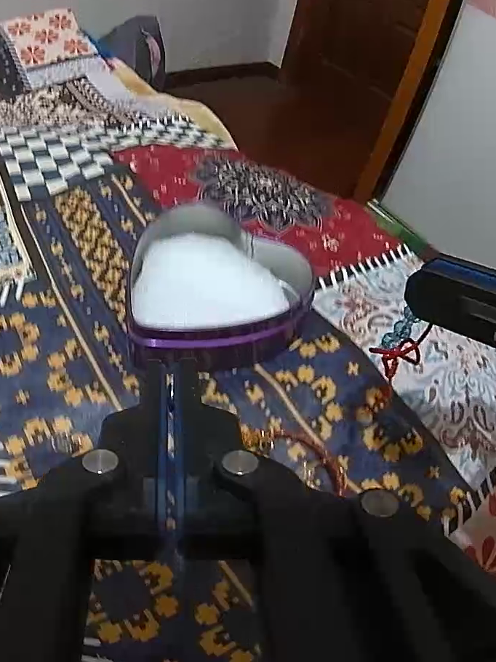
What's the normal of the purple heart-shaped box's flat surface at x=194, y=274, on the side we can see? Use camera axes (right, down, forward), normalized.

x=0.16, y=-0.65, z=-0.74

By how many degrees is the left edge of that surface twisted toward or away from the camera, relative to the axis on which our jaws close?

Toward the camera by 1°

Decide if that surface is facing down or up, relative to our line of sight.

Up

